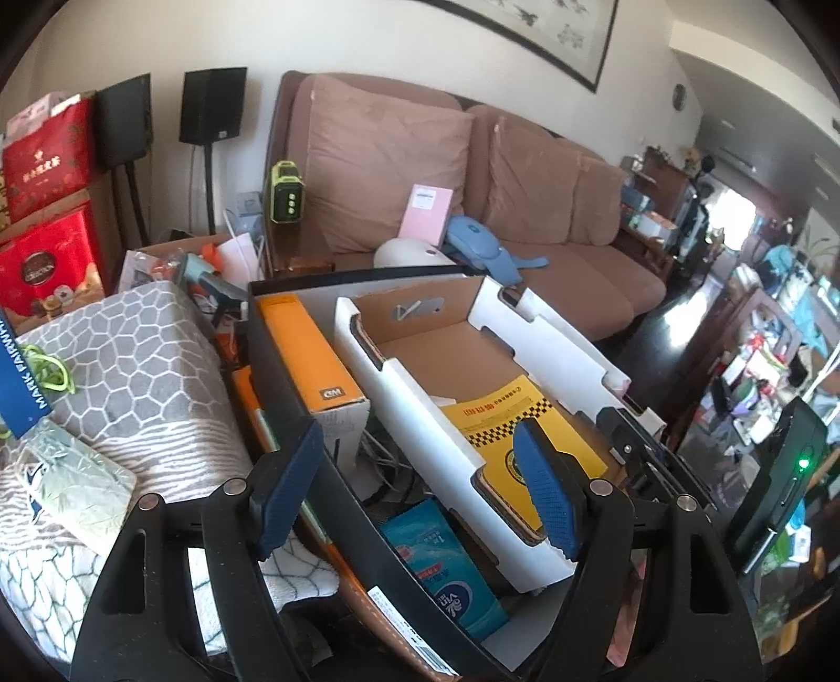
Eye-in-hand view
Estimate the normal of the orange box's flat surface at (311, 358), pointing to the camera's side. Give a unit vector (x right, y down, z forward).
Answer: [0.25, -0.81, -0.54]
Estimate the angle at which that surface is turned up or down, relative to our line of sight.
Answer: 51° up
